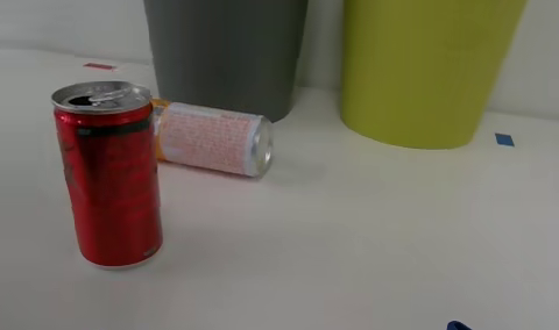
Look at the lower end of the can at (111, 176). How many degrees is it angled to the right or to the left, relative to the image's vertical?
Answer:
right by 7°
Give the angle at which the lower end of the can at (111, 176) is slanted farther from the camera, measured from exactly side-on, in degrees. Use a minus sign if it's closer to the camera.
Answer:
28
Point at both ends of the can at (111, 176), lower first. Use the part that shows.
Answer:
(122, 267) and (100, 81)
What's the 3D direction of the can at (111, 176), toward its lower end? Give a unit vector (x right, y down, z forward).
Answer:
(-0.08, 0.89, 0.44)
